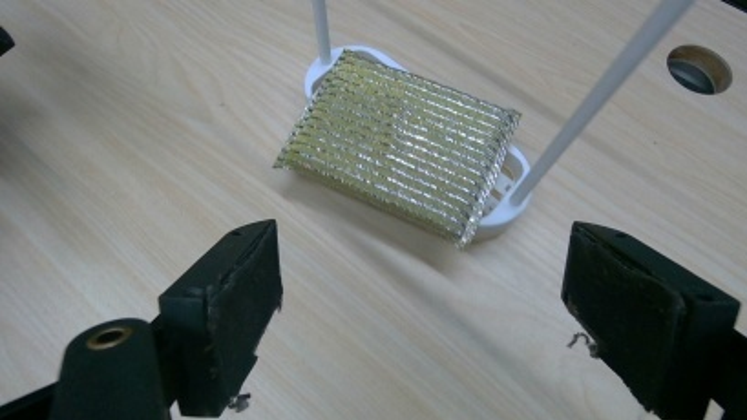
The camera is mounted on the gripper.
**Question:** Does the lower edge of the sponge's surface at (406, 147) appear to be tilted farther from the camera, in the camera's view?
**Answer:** Nope.

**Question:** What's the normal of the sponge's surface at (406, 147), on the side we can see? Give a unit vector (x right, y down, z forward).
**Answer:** [-0.07, -0.37, -0.93]

